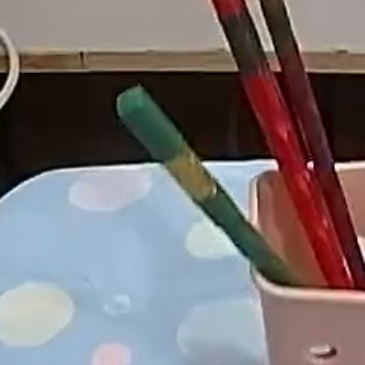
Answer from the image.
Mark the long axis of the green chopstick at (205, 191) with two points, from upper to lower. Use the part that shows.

(121, 92) and (290, 289)

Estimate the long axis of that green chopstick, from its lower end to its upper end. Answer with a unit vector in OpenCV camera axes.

x=-0.48, y=-0.55, z=-0.68

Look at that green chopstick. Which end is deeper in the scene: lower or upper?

lower

